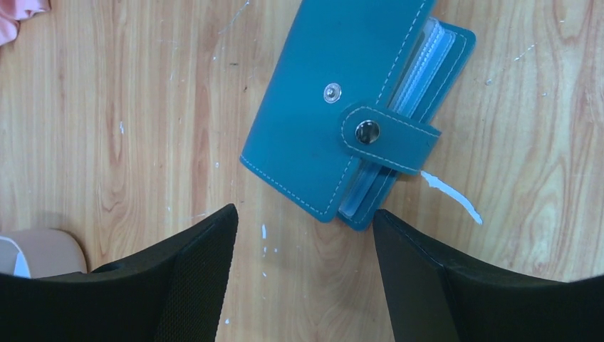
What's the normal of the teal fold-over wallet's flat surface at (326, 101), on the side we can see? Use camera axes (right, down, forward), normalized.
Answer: (-0.59, -0.03, -0.81)
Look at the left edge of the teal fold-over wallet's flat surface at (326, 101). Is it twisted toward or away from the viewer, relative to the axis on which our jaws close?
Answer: away
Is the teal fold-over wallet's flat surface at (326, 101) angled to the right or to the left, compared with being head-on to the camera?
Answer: left
